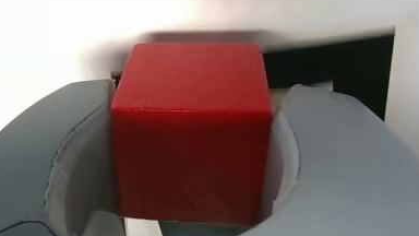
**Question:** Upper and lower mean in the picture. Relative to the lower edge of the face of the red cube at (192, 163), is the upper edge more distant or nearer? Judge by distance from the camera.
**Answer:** nearer

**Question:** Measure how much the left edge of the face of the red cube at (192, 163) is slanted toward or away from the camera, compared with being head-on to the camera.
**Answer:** 2° away

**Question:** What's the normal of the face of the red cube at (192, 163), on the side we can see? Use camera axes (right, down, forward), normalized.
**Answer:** x=0.01, y=0.49, z=-0.87

